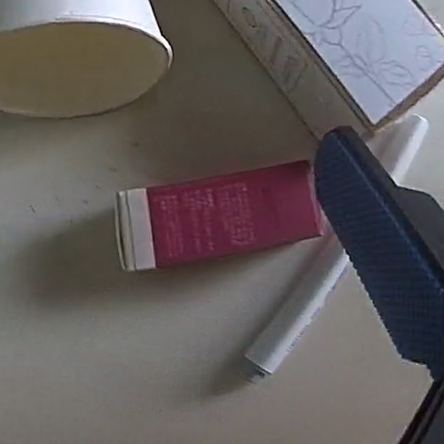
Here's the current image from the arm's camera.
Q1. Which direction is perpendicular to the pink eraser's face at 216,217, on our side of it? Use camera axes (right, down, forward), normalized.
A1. x=0.11, y=-0.09, z=-0.99

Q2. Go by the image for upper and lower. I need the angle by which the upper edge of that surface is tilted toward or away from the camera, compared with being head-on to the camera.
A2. away by 5°

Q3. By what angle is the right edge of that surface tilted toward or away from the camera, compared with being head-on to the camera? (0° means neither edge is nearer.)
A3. away by 6°

